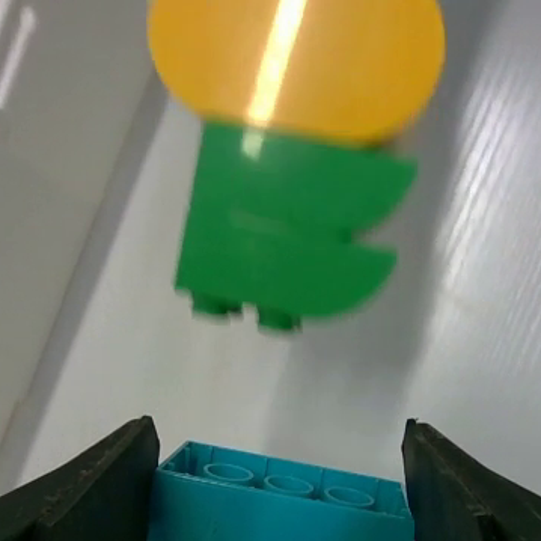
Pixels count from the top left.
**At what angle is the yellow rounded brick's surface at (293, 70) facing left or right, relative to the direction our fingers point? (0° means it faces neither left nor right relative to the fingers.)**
Left by 7 deg

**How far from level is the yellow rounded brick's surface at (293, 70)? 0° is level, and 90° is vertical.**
10 deg

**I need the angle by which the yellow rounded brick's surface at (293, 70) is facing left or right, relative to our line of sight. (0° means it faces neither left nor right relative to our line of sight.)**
Left by 7 deg

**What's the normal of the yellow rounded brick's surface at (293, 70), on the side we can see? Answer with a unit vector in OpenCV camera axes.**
(-0.15, -0.06, -0.99)

